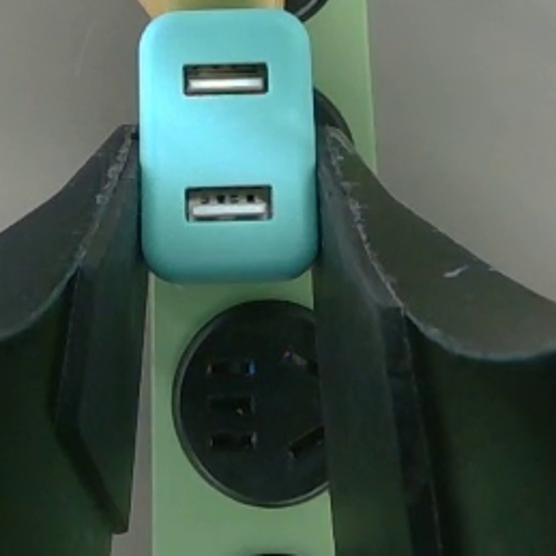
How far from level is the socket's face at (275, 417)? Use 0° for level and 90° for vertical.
6 degrees.
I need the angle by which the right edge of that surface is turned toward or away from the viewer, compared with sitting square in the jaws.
Toward by 1 degree.
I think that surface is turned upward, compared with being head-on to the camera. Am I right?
No.
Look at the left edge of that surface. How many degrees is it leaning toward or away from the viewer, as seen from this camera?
Toward by 1 degree.
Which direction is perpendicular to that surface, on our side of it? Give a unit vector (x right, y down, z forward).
[0.02, 0.14, -0.99]
